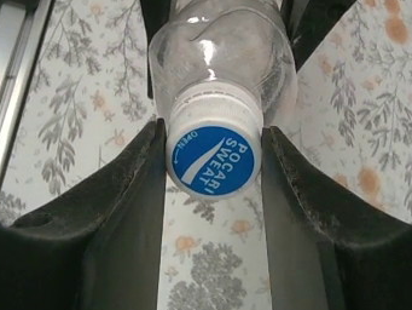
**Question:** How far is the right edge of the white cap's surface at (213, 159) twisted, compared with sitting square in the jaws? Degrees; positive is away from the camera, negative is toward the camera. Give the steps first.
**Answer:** Normal (right, down, forward): x=-0.03, y=0.53, z=-0.85
Line between the fingertips: x=1.00, y=0.01, z=-0.03
Result: 0

